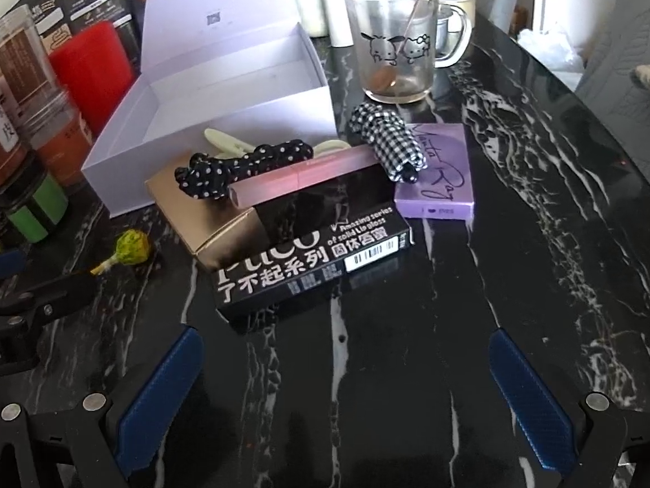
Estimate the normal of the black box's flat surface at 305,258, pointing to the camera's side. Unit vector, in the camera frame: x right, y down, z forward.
x=-0.17, y=-0.60, z=-0.78
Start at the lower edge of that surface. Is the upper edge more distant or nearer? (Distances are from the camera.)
more distant
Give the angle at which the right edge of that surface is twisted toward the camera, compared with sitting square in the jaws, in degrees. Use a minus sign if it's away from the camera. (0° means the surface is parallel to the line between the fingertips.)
8
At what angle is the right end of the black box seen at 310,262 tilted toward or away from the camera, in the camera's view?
2° away
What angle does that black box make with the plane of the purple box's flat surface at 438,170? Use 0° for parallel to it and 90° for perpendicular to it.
1°
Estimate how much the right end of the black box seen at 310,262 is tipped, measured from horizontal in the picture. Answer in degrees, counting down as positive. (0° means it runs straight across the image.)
-22
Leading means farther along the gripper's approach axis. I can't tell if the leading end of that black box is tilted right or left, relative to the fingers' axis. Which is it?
right
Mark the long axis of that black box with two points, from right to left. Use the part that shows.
407,221 and 214,301
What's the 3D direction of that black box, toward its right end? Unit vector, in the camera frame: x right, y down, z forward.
x=0.92, y=-0.38, z=0.09
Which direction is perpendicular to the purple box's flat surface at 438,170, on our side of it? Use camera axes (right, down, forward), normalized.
x=-0.19, y=-0.60, z=-0.77
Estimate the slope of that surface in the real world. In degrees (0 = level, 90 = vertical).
1°
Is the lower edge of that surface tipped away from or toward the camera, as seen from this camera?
toward
